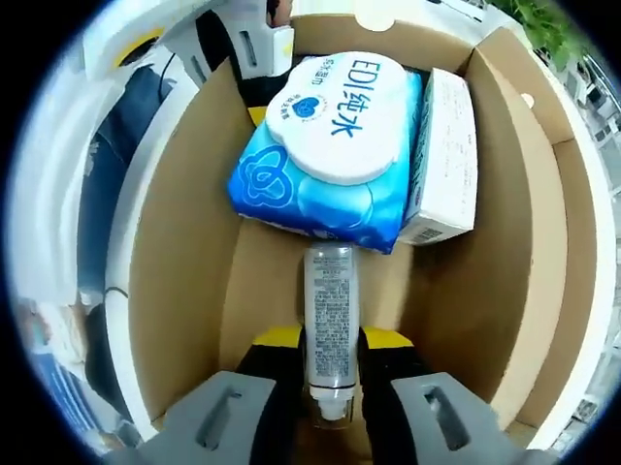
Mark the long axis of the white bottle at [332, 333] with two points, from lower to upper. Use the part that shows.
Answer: [331, 420] and [331, 242]
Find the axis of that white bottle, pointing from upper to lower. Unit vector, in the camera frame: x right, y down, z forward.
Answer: (-0.01, 0.99, -0.16)
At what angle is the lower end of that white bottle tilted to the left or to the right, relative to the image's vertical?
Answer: 0 degrees.
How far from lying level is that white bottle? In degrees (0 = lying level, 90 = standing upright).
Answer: 2 degrees.
